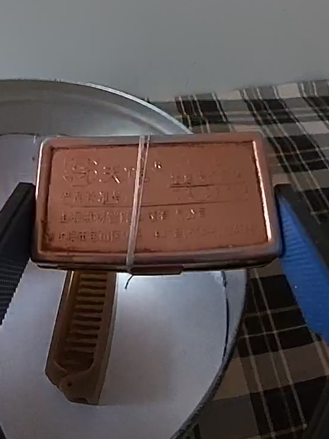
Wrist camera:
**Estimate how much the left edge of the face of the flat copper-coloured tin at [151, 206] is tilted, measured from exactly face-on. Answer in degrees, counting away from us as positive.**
3

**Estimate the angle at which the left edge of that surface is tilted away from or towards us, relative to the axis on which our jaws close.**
away by 3°

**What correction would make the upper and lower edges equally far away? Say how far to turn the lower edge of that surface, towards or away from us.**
turn it away from us by 19°

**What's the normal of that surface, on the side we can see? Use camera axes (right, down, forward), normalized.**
(-0.02, -0.29, -0.96)

